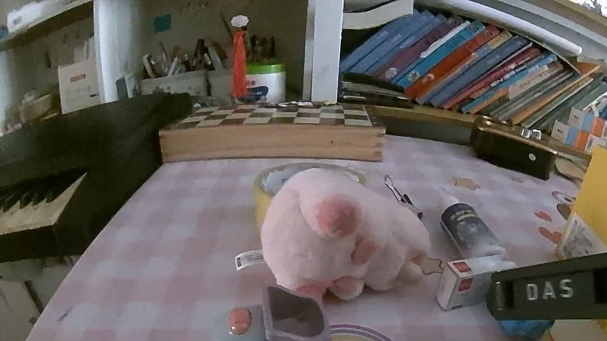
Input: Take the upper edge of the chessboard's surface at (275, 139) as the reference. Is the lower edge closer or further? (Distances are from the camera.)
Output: Further
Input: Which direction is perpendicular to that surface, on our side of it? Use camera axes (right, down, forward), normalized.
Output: x=-0.06, y=0.24, z=-0.97
